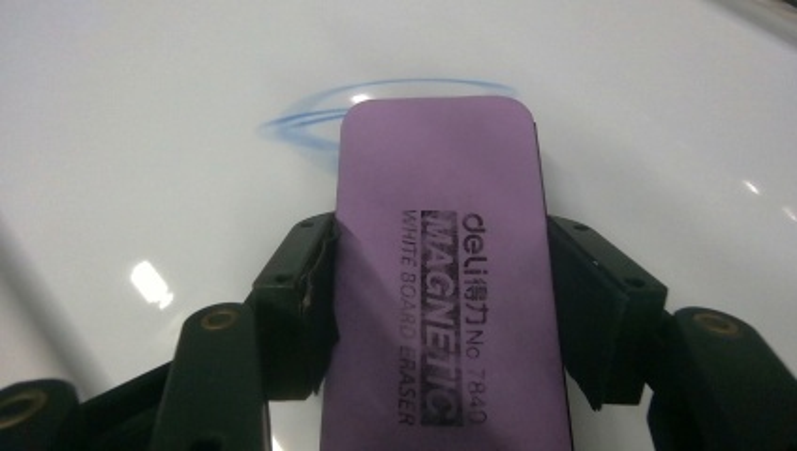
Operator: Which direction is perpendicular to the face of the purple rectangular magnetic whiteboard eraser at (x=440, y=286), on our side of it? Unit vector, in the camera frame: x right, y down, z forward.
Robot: [-0.07, -0.29, -0.95]
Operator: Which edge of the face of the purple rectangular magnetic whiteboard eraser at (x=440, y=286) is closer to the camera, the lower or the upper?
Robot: the lower edge
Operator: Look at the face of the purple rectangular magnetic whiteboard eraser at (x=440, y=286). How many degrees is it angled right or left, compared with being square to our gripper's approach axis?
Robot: left by 5°
